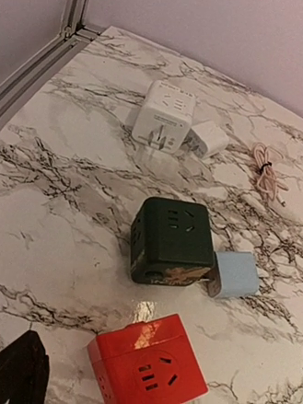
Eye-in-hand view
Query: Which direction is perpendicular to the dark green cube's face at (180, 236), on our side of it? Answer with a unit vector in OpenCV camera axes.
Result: (0.30, -0.49, -0.82)
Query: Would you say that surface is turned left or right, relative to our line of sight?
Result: Right.
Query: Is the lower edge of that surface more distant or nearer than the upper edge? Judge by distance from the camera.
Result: Nearer.
